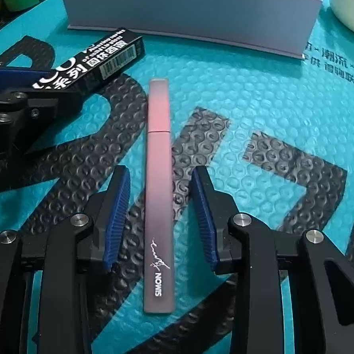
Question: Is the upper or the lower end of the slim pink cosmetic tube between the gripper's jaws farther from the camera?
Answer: Upper.

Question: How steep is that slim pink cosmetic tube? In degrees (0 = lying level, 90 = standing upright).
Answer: 2 deg.

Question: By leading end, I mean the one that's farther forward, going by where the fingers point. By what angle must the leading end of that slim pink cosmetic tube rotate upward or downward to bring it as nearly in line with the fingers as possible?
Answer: Turn it down by 39 deg.

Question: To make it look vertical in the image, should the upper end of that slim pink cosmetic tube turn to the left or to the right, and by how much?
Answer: 0 deg.

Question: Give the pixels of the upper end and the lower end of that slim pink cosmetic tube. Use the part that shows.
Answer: 159,78 and 158,314

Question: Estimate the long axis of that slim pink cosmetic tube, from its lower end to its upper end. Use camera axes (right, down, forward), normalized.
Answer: x=-0.03, y=-0.94, z=0.34

